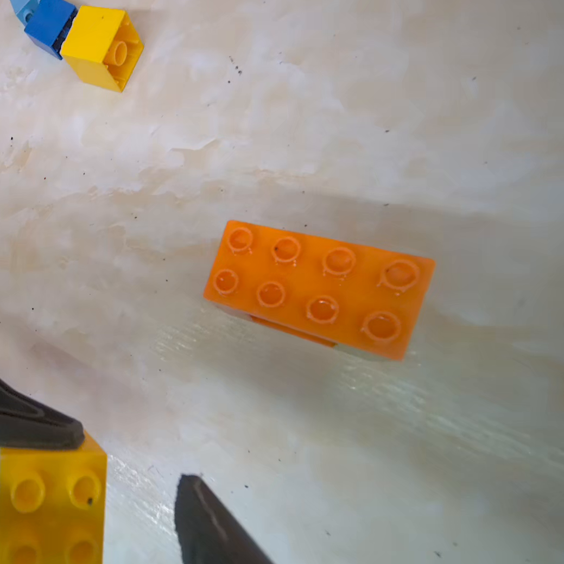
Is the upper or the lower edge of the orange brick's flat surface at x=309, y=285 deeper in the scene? upper
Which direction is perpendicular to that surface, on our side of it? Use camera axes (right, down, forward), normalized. (-0.03, -0.15, -0.99)
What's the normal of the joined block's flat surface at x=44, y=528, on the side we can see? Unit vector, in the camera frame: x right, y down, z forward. (0.65, -0.07, -0.76)
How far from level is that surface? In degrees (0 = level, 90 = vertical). 42 deg
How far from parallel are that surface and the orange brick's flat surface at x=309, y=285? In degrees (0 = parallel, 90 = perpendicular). 42 deg
